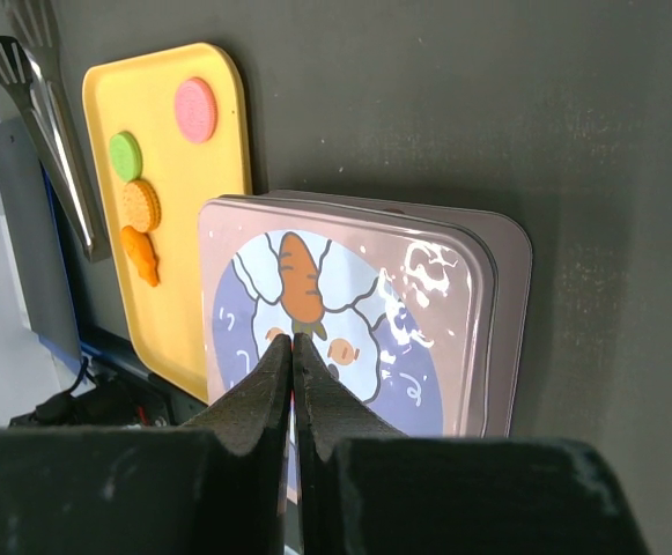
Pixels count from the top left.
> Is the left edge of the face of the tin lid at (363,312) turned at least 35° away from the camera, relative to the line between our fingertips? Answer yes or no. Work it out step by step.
Normal (right, down, forward): [-0.63, 0.25, -0.74]
Line between the fingertips: [1.00, 0.01, 0.08]
Result: yes
